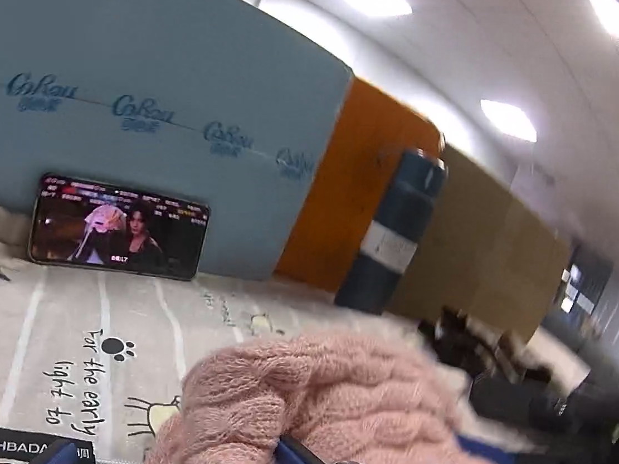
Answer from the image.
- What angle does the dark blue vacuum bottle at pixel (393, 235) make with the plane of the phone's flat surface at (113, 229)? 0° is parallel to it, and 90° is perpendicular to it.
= 16 degrees
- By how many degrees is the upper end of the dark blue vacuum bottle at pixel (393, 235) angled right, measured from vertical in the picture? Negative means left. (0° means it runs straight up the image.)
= 25
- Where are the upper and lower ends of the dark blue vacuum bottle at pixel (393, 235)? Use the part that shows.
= (428, 153) and (354, 315)
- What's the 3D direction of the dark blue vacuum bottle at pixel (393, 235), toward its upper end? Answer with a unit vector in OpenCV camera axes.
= x=0.40, y=-0.90, z=-0.15
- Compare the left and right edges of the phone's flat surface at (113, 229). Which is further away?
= Right
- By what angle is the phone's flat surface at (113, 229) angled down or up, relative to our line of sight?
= Down by 5 degrees
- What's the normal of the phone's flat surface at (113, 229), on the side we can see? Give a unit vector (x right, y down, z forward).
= x=0.70, y=0.12, z=-0.70
